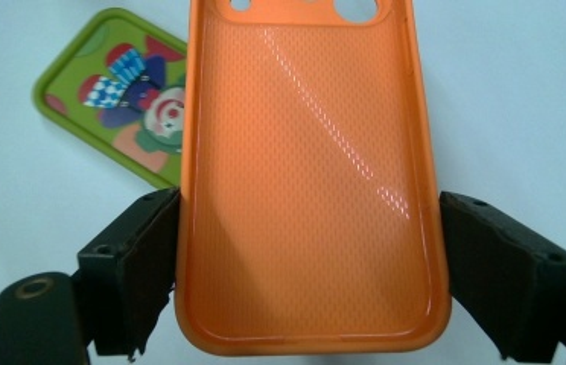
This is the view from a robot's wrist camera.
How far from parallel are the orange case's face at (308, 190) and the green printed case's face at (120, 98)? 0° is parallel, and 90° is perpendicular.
2°
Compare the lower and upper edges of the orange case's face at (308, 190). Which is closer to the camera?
the lower edge
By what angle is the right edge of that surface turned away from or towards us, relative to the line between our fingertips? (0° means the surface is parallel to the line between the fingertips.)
2° away from us
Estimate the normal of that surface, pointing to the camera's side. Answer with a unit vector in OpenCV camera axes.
[0.06, -0.24, -0.97]
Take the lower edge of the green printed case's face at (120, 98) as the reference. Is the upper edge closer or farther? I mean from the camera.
farther
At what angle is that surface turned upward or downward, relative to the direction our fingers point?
31° upward
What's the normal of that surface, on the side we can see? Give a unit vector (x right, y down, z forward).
[0.04, -0.23, -0.97]
